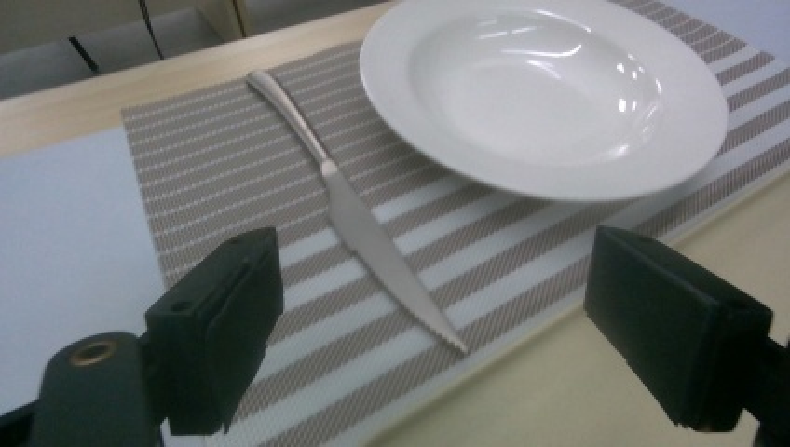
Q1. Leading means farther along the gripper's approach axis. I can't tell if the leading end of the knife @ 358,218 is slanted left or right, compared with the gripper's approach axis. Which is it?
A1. left

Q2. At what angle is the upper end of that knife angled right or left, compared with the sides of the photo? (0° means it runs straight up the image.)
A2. left by 33 deg

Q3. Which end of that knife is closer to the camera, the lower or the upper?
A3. lower

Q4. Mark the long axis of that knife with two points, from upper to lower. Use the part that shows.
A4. 260,67 and 452,363

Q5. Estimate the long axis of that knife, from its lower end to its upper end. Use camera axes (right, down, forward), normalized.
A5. [-0.51, -0.72, 0.47]

